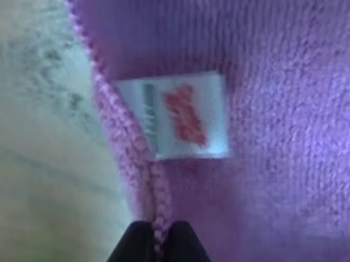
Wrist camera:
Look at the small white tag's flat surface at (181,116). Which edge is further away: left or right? Left.
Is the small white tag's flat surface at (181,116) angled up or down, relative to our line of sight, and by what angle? 26 deg down.
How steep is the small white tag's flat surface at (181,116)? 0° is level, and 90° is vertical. 7 deg.
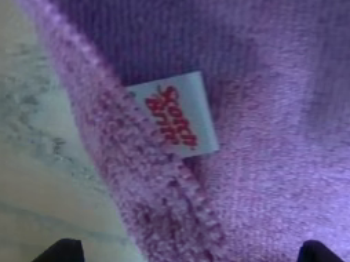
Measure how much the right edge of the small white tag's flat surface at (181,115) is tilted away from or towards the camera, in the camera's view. 2 deg towards.
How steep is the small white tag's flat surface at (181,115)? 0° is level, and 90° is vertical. 6 deg.
